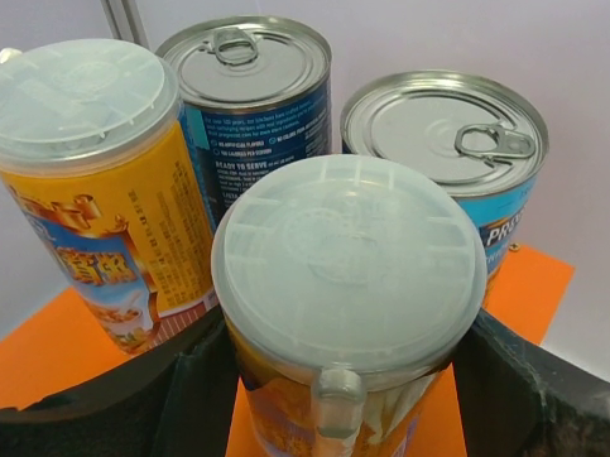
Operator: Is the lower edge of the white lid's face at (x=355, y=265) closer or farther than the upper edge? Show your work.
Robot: Normal (right, down, forward): x=-0.04, y=-0.61, z=-0.79
Result: closer
